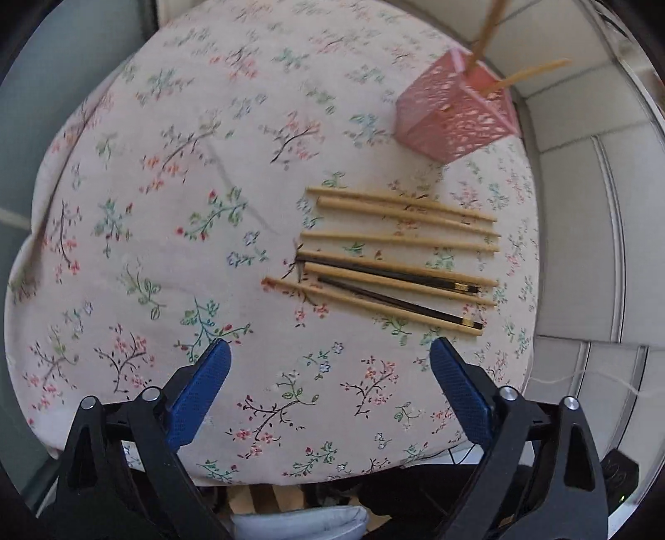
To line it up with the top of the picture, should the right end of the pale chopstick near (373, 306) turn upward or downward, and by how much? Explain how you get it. Ends: right (482, 333); left (265, 276)
Result: turn it up by 15 degrees
